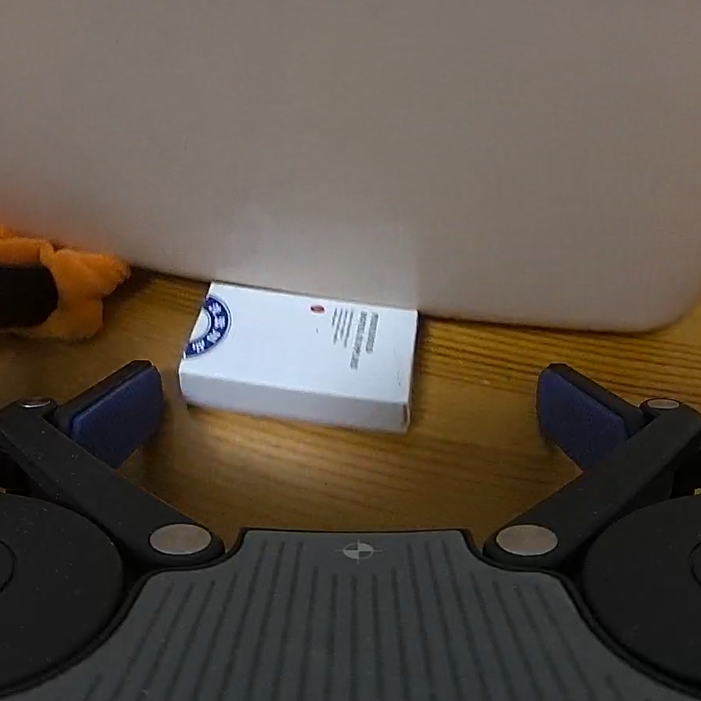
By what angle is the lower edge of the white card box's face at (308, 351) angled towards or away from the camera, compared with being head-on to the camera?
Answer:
35 degrees towards
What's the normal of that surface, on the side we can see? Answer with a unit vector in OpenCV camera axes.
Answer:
(0.00, -0.57, -0.82)
